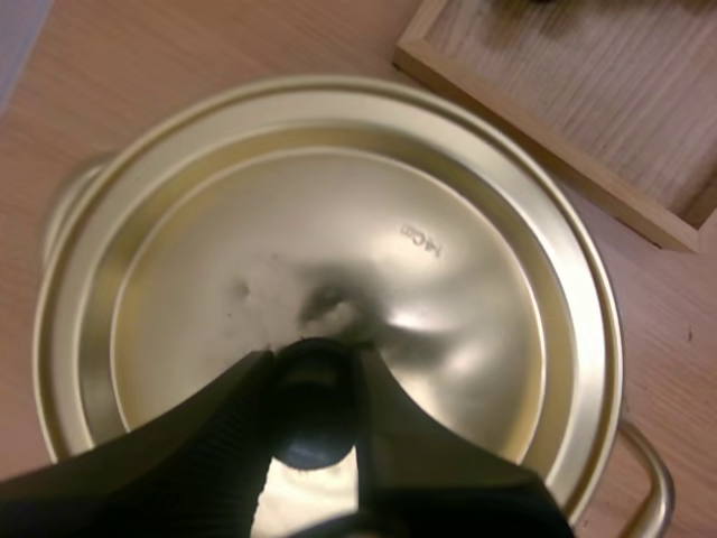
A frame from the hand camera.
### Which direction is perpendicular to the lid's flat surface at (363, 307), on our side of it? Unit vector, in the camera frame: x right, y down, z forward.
(-0.03, 0.12, -0.99)

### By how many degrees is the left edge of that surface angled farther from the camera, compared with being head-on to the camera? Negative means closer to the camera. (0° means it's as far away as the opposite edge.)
1

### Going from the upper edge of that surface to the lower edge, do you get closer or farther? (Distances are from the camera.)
Farther.

